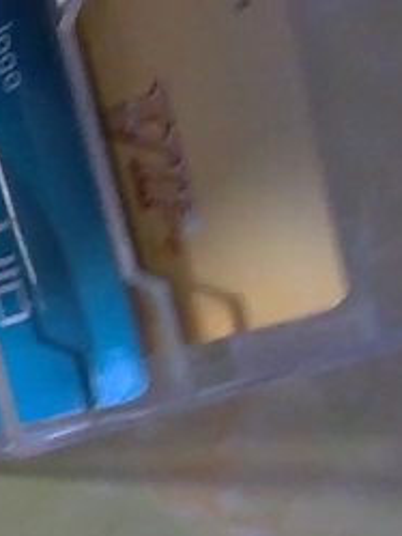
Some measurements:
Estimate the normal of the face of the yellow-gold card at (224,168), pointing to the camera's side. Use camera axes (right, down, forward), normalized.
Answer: [-0.19, 0.06, -0.98]
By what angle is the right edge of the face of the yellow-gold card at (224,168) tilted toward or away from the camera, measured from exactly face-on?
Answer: toward by 10 degrees
